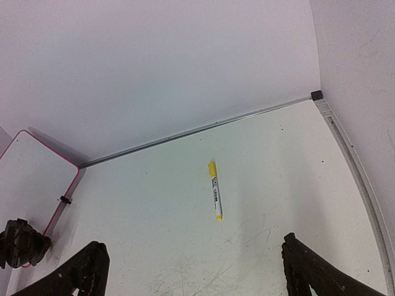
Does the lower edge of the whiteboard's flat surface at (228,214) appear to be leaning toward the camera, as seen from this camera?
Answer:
yep
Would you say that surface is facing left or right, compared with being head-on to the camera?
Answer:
left
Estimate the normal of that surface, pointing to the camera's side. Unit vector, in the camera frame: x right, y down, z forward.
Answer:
[-0.41, -0.63, -0.66]
